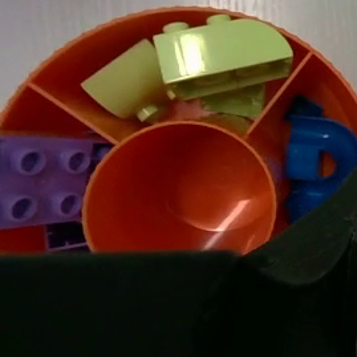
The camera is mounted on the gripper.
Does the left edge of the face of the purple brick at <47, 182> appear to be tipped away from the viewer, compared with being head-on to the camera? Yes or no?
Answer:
no
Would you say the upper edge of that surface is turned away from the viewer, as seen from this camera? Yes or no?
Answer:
no
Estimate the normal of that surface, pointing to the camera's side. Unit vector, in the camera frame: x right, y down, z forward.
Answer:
(0.64, 0.19, -0.74)
